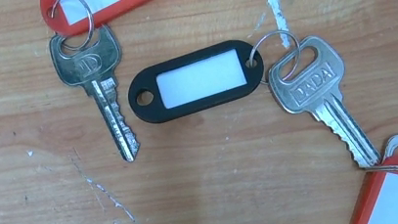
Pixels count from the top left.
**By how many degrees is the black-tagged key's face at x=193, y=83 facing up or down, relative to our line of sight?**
up by 24 deg

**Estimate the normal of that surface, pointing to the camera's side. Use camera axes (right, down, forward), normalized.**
(0.00, -0.35, -0.94)

